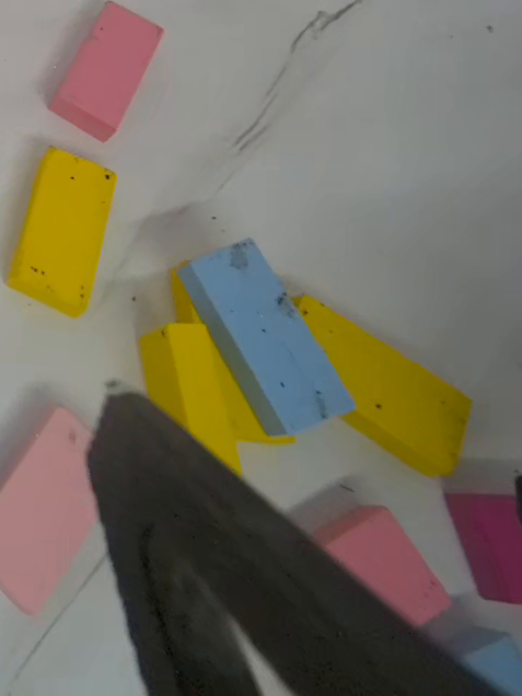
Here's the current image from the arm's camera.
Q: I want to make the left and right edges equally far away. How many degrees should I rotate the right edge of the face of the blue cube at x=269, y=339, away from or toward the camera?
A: Turn it toward the camera by 29 degrees.
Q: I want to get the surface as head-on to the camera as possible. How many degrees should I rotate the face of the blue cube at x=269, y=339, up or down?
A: Turn it down by 15 degrees.
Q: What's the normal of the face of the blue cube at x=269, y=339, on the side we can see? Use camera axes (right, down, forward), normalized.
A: [0.47, -0.21, -0.86]
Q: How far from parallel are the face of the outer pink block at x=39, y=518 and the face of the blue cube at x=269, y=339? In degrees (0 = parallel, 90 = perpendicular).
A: 3 degrees.
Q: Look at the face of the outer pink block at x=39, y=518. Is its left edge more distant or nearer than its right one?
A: Nearer.
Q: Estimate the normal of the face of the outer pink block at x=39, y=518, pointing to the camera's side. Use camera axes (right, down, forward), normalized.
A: [0.51, -0.18, -0.84]
